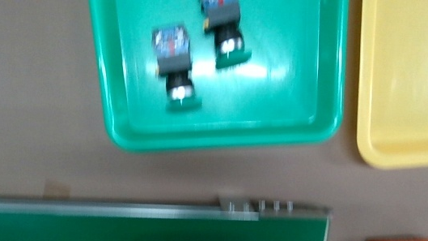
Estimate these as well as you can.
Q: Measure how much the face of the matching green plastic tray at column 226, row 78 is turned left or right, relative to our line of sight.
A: 4 degrees right
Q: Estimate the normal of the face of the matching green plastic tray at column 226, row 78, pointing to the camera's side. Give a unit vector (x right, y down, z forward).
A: (0.02, 0.00, -1.00)
